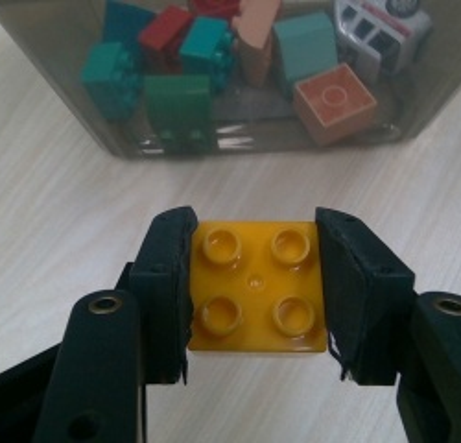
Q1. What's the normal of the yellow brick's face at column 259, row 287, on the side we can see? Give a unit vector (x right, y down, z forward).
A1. (0.03, -0.34, -0.94)

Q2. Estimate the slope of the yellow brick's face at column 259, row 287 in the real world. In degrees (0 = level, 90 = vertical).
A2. 7°

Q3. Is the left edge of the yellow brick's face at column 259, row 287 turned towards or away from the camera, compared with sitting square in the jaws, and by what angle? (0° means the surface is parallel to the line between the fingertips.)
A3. 0°

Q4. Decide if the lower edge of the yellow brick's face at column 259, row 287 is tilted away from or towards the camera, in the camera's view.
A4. towards the camera

